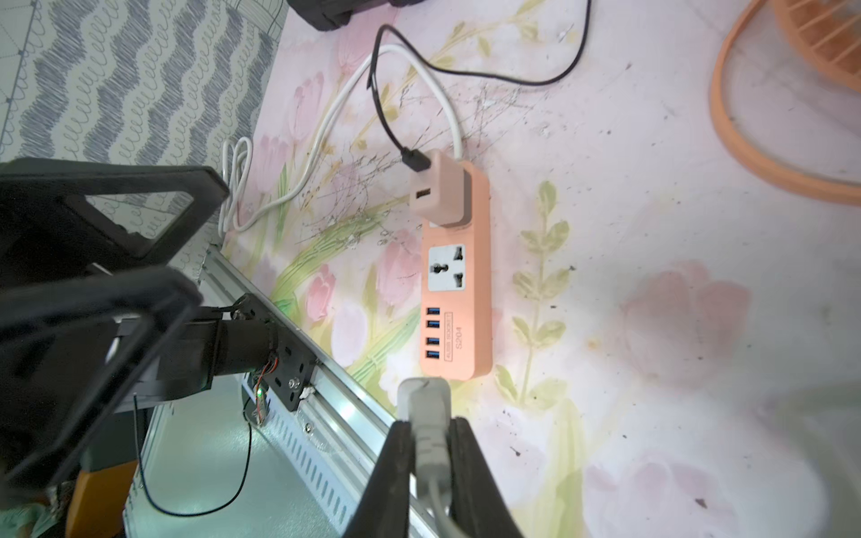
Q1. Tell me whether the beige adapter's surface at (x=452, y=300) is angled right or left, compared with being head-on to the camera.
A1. left

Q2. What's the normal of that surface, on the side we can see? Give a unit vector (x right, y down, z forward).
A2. [-0.56, -0.13, -0.82]

